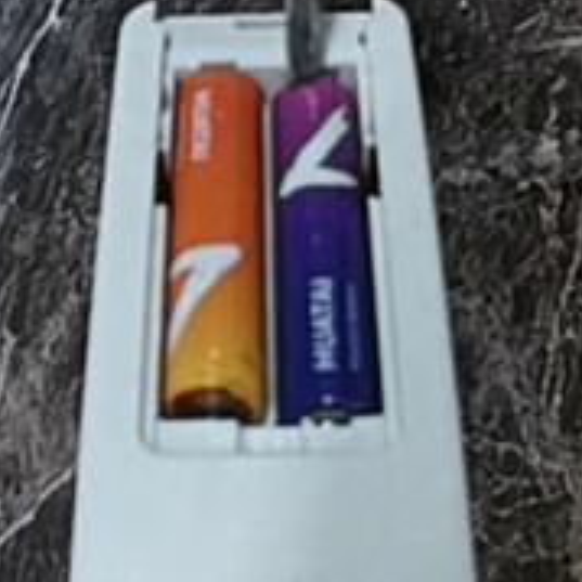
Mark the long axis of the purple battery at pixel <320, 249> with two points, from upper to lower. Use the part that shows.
<310, 77> and <329, 422>

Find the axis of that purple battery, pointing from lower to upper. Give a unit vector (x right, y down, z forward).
(-0.03, -0.83, 0.56)

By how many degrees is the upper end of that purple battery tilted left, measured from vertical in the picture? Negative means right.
3

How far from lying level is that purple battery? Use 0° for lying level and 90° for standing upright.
3°

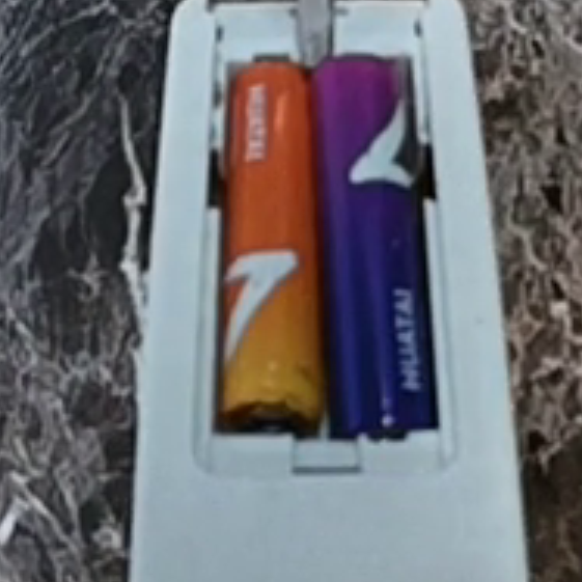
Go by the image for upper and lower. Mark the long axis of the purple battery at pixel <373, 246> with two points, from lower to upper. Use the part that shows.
<380, 437> and <365, 55>

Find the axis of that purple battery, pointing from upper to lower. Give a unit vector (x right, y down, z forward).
(-0.01, 0.88, -0.48)

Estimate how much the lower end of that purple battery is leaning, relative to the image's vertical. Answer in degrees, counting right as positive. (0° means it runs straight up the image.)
2

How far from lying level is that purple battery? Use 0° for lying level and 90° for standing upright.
18°

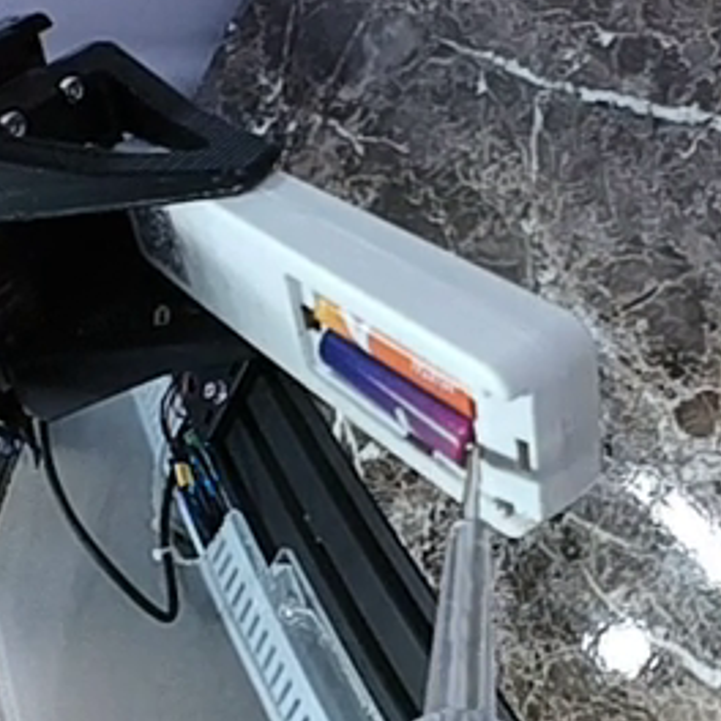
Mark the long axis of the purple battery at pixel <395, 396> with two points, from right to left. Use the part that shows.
<472, 452> and <318, 340>

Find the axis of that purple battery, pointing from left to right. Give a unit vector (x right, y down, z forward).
(0.59, 0.42, -0.69)

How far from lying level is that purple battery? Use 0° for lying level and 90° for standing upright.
8°

